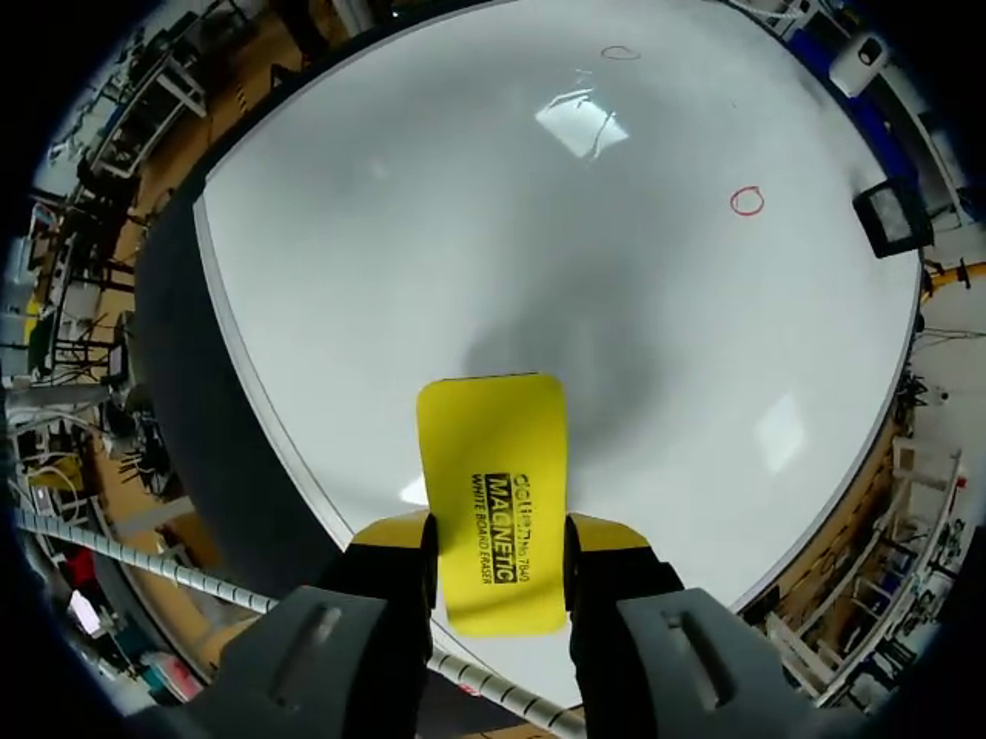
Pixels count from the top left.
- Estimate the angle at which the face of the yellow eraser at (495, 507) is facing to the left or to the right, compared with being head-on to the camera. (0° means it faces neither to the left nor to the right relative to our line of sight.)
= 4 degrees to the left.
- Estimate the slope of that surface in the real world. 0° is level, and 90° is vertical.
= 1 degree.
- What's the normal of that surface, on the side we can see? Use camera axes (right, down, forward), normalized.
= x=-0.06, y=-0.02, z=-1.00
